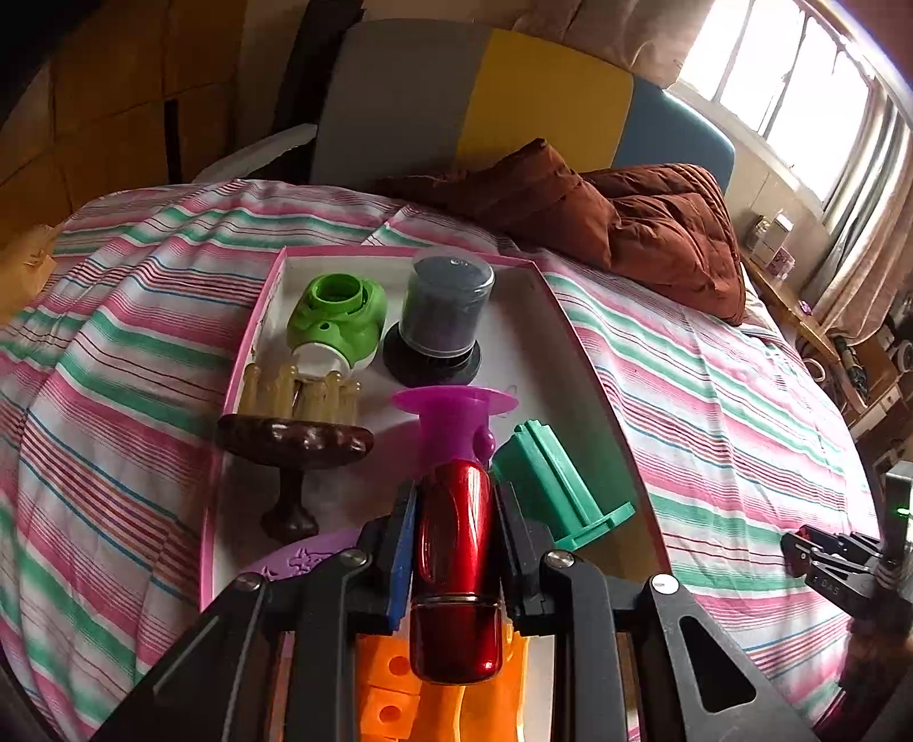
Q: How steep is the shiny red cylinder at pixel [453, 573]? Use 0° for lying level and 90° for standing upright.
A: 4 degrees
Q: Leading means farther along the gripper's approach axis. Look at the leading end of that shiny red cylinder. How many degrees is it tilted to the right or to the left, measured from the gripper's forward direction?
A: 0 degrees
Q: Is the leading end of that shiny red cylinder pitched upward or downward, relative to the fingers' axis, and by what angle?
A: 35 degrees up
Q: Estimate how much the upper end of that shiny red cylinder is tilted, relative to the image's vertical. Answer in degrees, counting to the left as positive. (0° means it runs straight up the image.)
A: 0
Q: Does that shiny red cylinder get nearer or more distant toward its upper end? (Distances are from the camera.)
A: more distant
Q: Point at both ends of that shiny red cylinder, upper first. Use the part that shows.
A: [453, 460] and [453, 684]
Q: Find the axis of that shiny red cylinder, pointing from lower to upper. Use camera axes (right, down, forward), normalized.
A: x=0.00, y=-0.71, z=0.70
